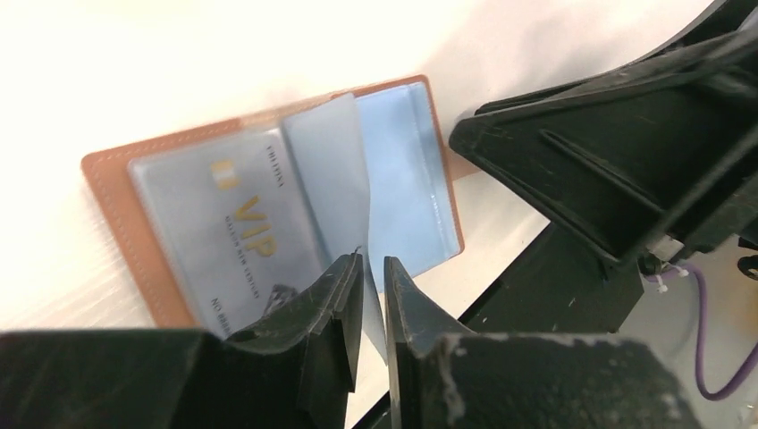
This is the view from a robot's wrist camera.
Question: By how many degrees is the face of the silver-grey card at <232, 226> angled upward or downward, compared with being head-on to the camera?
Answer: 6 degrees downward.

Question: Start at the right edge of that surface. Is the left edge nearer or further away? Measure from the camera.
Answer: Nearer.

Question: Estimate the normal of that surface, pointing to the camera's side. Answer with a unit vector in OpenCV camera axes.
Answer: x=0.48, y=0.08, z=-0.88

